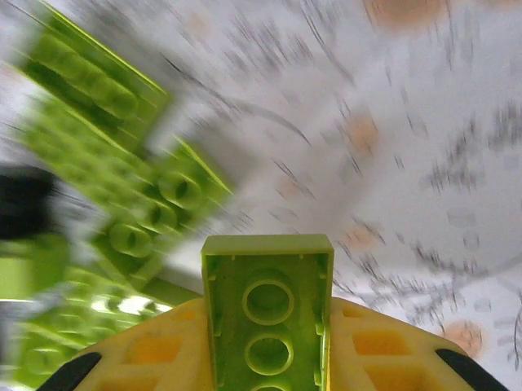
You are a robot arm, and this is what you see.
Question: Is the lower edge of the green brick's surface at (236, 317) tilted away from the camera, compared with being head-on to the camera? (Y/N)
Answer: Y

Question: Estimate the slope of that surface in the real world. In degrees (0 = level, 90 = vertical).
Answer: 8°

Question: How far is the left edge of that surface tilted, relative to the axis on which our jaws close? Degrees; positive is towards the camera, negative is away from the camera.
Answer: 0

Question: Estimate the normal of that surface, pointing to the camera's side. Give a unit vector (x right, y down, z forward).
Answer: (-0.01, 0.14, -0.99)

